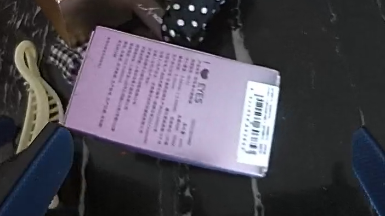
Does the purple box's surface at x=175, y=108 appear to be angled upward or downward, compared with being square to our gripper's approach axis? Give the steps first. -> Normal (right, down, forward): (0.08, -0.20, -0.98)
Fingers: (0.05, -0.48, 0.88)
Result: Upward.
